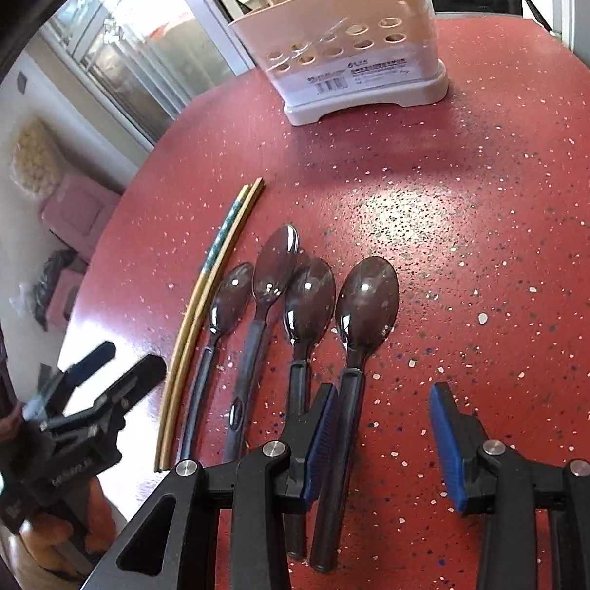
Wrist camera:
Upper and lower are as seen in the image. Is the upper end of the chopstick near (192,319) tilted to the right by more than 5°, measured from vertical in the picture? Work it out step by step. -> Ends: upper (257,176); lower (160,472)
Result: yes
